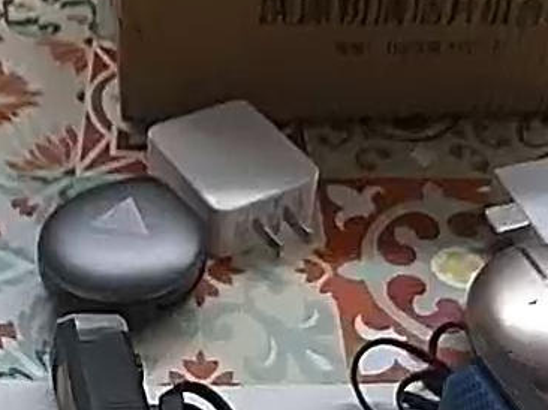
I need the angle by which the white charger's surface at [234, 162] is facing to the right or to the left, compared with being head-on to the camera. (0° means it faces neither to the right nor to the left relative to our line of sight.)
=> To the right by 5 degrees.
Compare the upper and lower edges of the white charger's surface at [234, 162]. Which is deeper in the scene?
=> The upper edge.
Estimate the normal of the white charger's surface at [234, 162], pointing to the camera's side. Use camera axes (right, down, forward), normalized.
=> x=0.09, y=-0.75, z=-0.66
